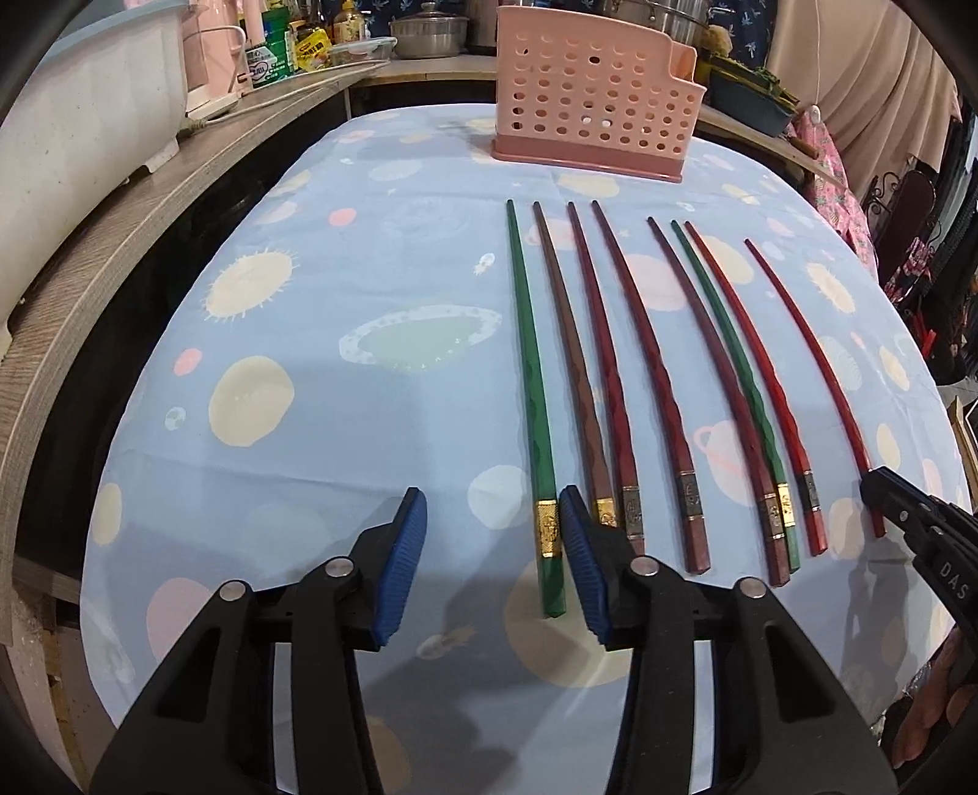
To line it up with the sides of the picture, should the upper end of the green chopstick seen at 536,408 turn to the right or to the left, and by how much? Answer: turn it 6° right
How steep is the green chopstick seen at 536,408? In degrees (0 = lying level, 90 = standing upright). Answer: 0°
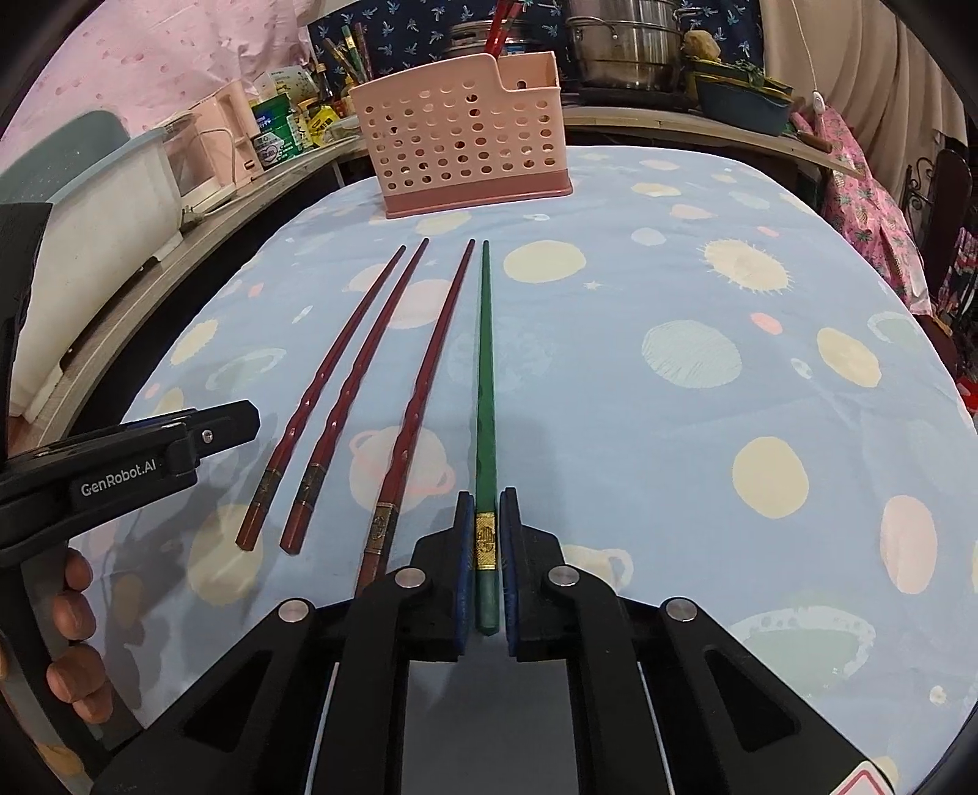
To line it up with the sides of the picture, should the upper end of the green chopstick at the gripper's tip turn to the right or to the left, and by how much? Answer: 0°
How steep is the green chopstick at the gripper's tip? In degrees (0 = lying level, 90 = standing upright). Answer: 2°
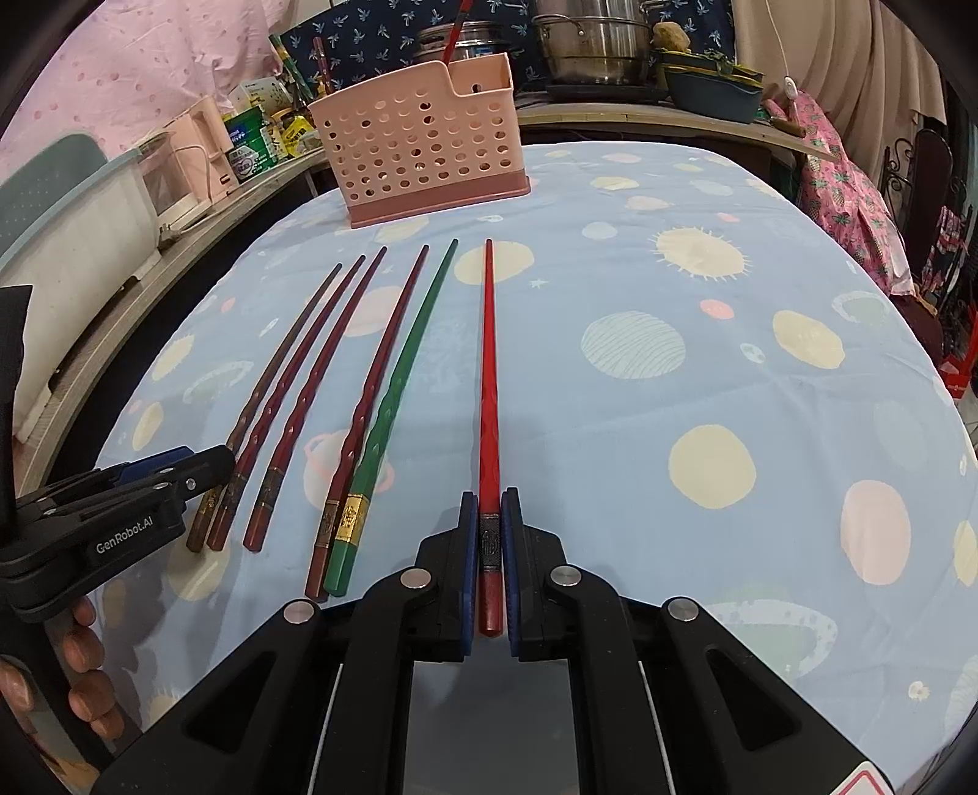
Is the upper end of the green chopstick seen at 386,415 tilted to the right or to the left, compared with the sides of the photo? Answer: right
